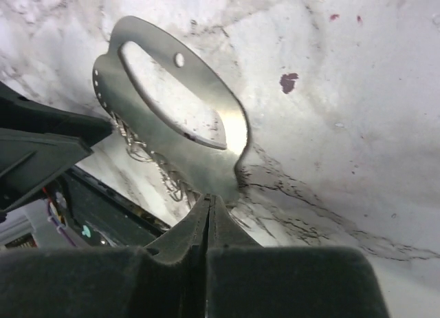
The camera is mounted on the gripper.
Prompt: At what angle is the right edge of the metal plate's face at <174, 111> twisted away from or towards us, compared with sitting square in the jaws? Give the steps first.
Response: Normal (right, down, forward): x=-0.62, y=0.36, z=-0.70
Line between the fingertips: x=1.00, y=-0.02, z=-0.02
Result: Towards by 38°.

